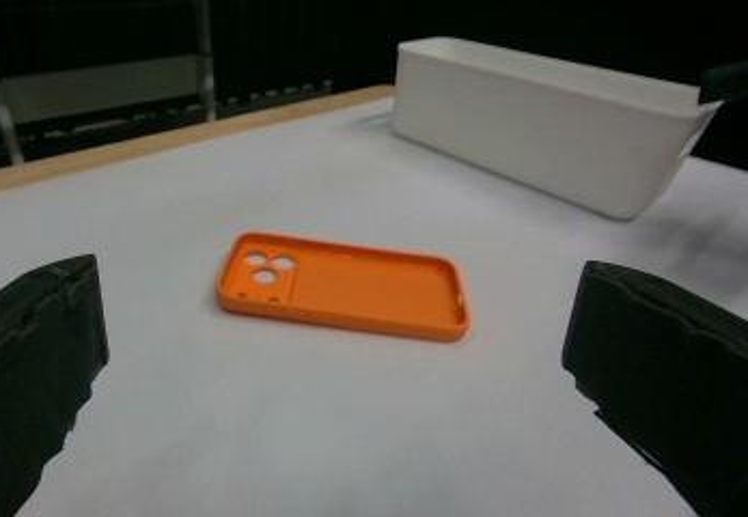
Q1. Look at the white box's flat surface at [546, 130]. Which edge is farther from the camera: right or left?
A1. The left edge

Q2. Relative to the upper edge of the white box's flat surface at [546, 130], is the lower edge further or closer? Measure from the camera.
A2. Further

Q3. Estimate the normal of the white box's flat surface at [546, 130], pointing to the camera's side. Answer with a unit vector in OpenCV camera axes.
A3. (-0.65, 0.40, -0.64)

